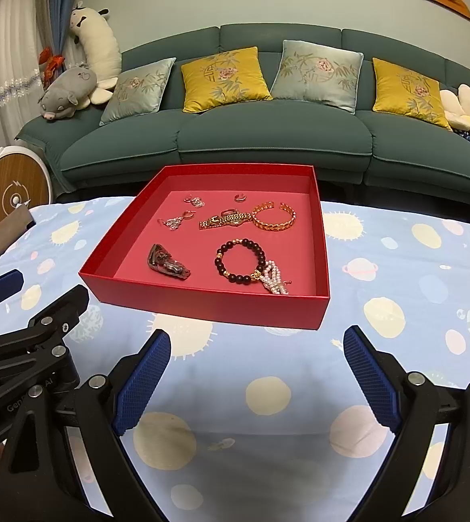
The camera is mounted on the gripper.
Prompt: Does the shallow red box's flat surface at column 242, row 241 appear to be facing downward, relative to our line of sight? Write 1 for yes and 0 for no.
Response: 0

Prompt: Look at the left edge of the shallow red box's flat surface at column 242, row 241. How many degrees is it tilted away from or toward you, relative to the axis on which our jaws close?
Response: 2° away from me

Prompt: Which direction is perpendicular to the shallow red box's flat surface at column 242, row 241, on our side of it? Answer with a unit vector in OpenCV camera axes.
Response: (-0.09, -0.69, -0.71)

